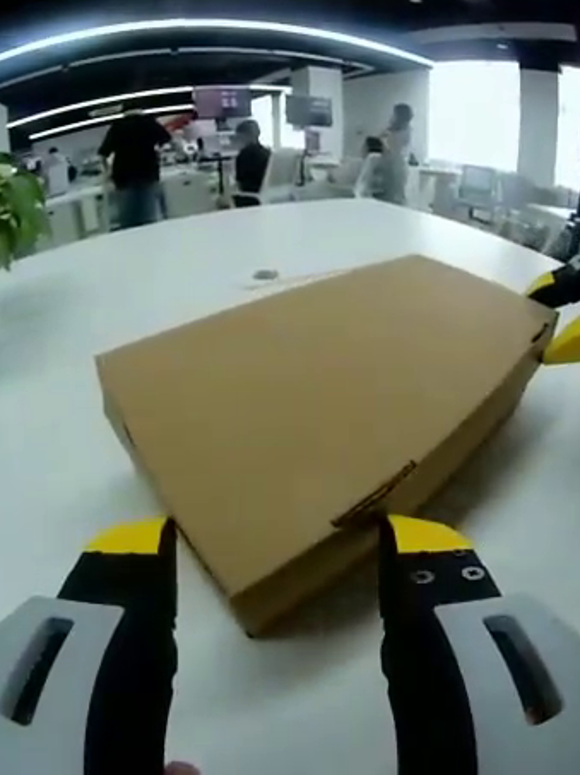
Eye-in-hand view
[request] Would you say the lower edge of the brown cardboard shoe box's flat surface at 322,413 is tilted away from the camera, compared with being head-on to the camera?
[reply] No.
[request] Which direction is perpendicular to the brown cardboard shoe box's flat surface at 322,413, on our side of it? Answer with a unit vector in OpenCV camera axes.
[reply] [0.00, -0.78, -0.63]
